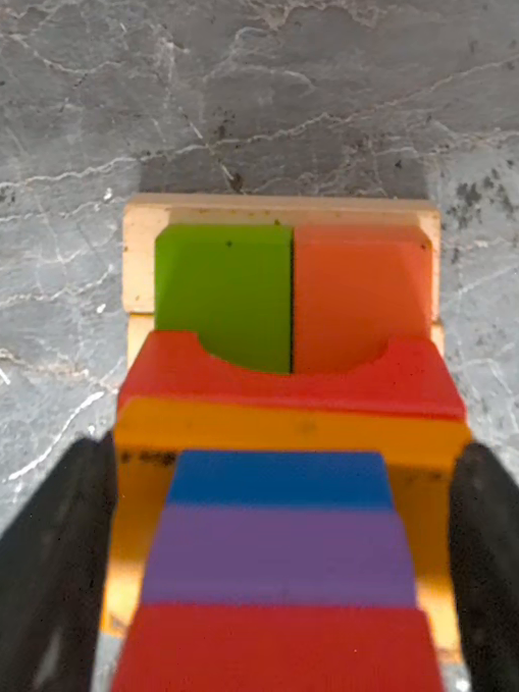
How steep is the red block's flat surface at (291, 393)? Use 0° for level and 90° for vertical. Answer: 89 degrees
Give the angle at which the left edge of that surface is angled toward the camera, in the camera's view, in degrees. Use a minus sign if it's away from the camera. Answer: 5
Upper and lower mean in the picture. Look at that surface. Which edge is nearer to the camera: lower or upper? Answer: The lower edge
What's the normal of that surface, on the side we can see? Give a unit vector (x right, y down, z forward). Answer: x=0.03, y=-0.94, z=-0.35
